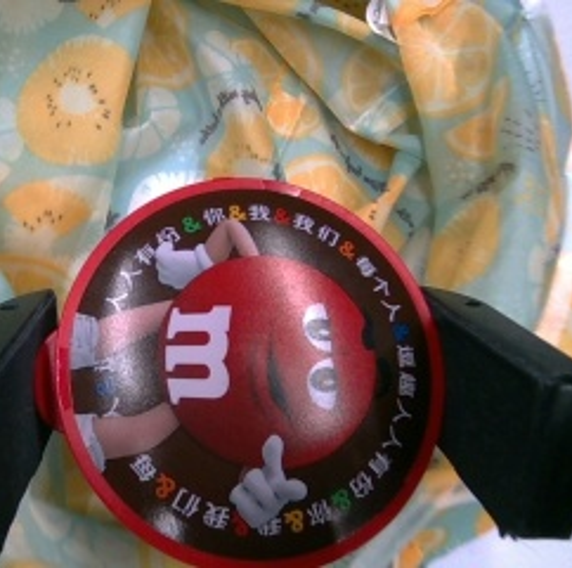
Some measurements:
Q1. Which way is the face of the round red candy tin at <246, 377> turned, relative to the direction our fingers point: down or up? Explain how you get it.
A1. Normal (right, down, forward): [0.24, -0.16, -0.96]
Fingers: [-0.18, -0.31, 0.93]
Result: up

